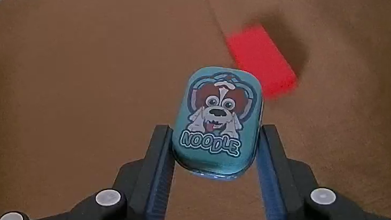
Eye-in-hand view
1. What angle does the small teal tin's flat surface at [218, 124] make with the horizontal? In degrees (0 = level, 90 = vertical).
9°
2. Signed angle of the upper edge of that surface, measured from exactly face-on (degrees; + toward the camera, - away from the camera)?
-26
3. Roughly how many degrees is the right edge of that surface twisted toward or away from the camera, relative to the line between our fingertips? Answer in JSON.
{"direction": "toward", "degrees": 1}
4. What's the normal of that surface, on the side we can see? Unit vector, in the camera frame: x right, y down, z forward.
x=-0.06, y=-0.49, z=-0.87
